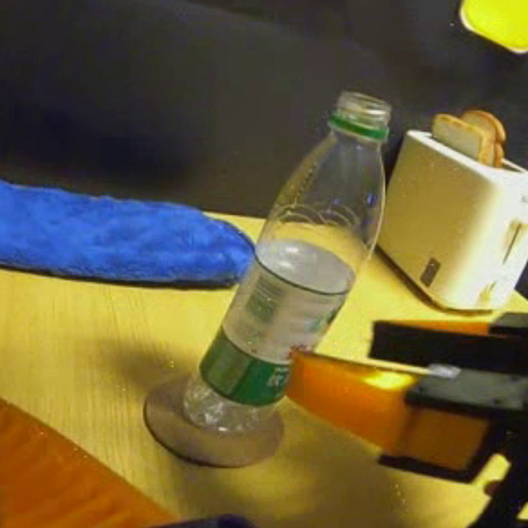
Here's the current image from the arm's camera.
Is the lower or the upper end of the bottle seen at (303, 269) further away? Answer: the lower end
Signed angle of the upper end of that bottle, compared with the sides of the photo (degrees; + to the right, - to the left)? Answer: 26
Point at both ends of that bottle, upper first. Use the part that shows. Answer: (369, 96) and (204, 429)
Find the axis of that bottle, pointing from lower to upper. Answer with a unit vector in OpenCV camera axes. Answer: (0.37, -0.88, -0.30)
